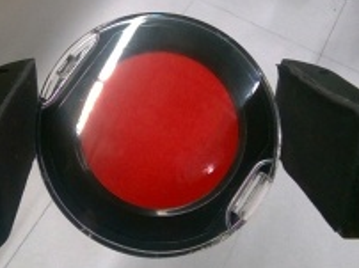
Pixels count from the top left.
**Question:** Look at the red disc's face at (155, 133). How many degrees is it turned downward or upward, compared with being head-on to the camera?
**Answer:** upward by 6 deg

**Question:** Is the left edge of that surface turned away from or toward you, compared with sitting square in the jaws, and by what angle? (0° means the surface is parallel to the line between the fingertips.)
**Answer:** toward me by 1 deg

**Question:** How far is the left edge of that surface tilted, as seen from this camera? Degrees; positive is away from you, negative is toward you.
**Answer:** -5

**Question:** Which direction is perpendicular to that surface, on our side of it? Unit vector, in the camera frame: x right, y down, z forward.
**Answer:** (0.15, -0.11, -0.98)

